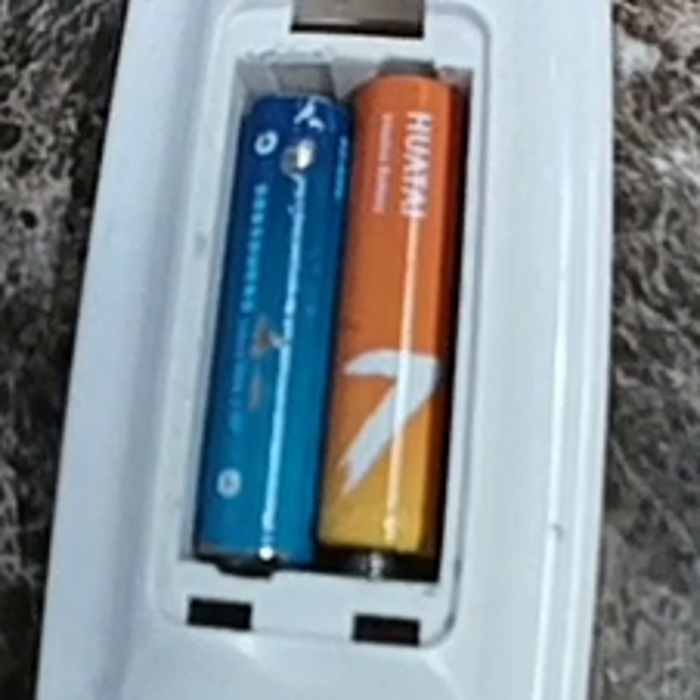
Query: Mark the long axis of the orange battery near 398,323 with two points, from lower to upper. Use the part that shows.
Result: 375,571 and 417,75
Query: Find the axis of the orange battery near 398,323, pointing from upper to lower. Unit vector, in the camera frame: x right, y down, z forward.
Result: [-0.09, 0.97, -0.23]
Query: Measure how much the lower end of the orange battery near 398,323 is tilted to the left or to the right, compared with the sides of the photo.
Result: To the left by 5°
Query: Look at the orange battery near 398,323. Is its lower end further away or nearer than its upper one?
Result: Nearer
